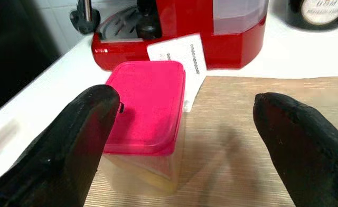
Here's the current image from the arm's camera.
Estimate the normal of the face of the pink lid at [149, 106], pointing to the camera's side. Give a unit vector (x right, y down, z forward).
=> [-0.10, -0.71, -0.69]
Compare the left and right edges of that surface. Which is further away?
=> Left.
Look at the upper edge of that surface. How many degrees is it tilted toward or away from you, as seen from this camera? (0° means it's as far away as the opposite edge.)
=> Away by 45 degrees.
